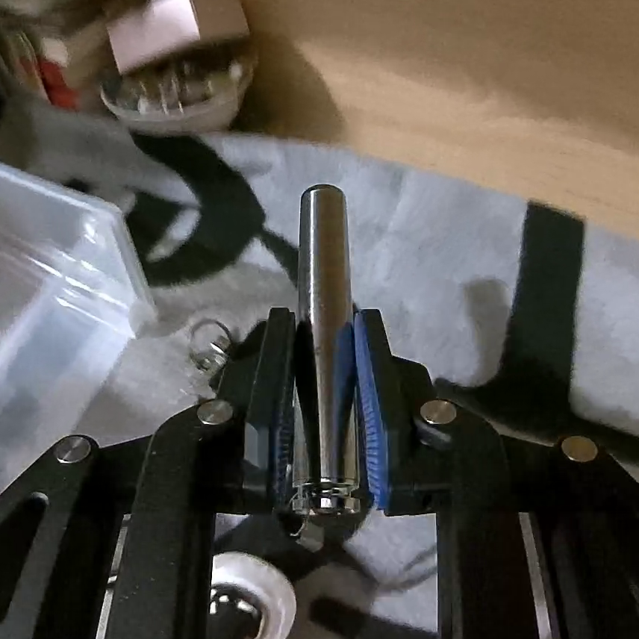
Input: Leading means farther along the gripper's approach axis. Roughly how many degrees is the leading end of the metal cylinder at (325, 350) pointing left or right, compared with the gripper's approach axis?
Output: 0 degrees.
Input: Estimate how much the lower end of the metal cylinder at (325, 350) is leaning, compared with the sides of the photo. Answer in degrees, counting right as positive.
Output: 0
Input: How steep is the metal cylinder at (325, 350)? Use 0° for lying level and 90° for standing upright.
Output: 1 degree.
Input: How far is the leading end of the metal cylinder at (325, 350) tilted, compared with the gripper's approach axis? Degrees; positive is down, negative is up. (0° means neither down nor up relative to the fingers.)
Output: -32
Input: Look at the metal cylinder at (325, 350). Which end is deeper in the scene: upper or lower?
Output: The upper end.
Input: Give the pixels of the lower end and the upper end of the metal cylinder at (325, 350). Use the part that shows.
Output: (325, 513) and (324, 185)
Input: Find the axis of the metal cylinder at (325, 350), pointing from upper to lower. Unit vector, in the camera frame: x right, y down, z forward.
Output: (-0.01, 0.87, -0.50)
